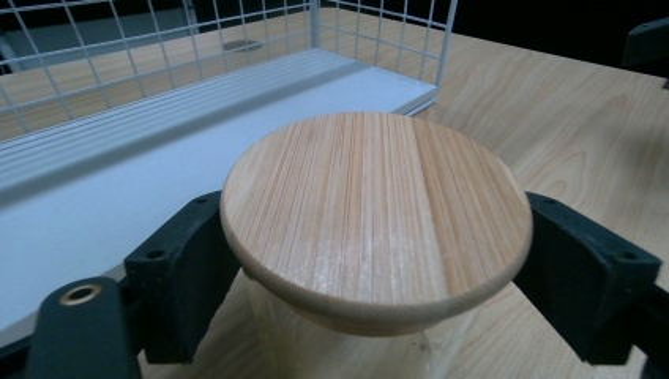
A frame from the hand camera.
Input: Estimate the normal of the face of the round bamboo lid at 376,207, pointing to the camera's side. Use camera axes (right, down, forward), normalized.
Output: [0.02, -0.79, -0.62]
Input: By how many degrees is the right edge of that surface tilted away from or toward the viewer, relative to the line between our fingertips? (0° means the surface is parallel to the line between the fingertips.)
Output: 1° away
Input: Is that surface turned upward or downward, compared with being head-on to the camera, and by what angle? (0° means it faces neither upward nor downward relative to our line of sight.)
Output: 49° up
